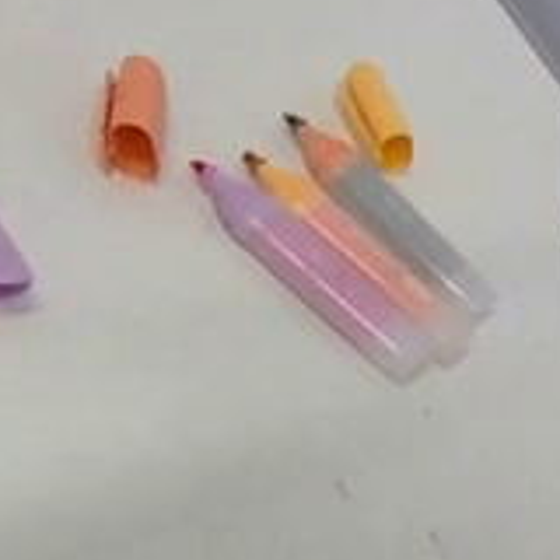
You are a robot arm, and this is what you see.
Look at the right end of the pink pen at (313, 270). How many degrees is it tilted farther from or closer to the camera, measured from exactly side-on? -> 8° closer
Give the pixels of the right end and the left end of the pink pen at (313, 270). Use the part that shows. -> (426, 365) and (191, 166)
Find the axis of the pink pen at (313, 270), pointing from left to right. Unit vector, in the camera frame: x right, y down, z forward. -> [0.76, 0.63, -0.14]
